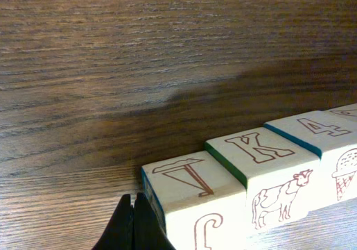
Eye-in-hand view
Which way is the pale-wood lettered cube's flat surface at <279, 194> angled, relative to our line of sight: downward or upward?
downward

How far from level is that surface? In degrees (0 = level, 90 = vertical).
2 degrees

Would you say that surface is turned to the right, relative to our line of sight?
yep

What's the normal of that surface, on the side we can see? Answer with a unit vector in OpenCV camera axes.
(0.40, 0.32, -0.86)

